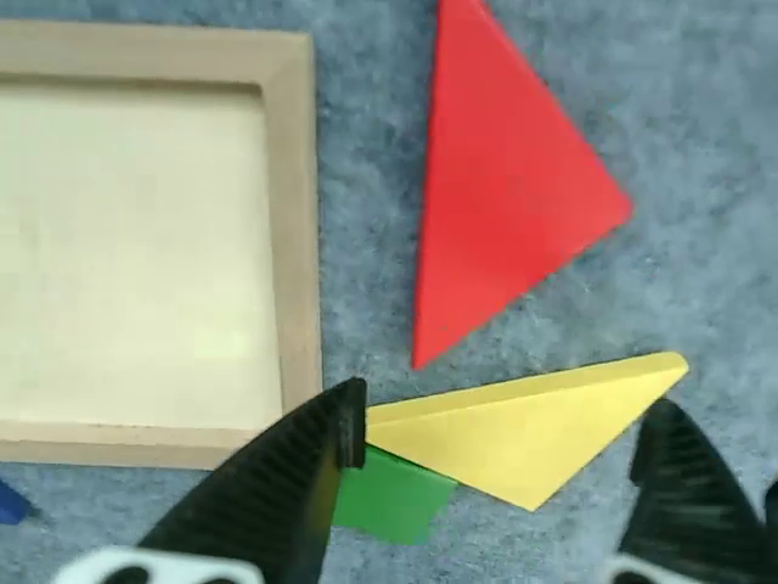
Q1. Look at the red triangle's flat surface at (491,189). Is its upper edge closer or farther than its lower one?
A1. closer

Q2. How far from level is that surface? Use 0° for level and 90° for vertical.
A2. 1°

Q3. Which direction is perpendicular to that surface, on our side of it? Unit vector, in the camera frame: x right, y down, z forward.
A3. [-0.03, 0.46, -0.89]

